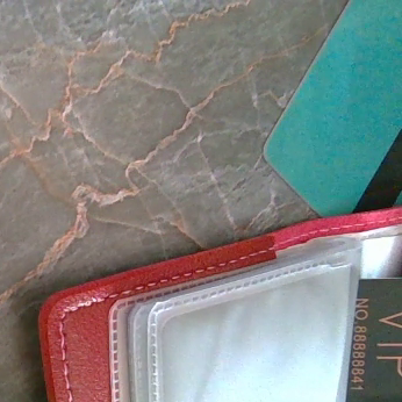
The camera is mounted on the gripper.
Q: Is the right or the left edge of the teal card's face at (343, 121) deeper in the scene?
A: The right edge.
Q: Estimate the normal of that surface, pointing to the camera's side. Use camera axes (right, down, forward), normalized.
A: (0.66, 0.07, -0.74)
